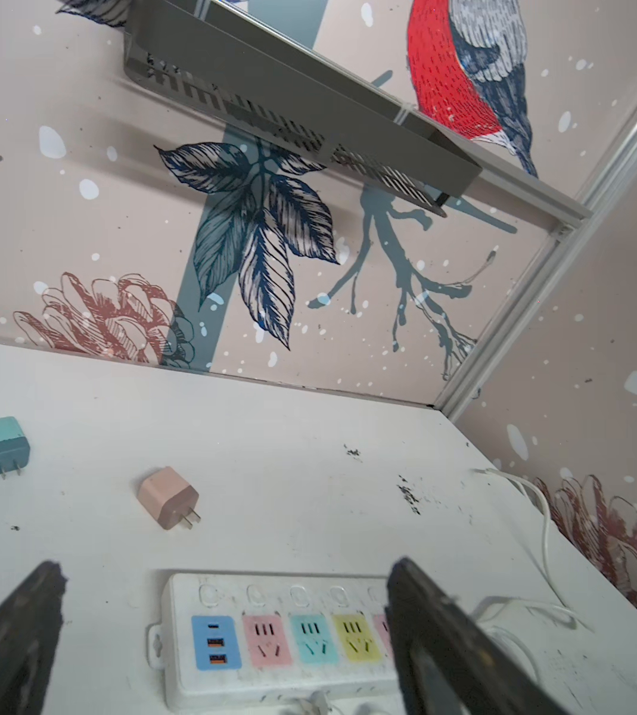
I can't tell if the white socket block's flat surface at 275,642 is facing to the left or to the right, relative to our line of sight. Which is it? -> Right
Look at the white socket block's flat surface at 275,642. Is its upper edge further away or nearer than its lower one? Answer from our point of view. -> Further away
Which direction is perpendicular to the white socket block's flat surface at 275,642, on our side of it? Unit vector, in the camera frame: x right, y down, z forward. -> (0.44, -0.81, -0.38)
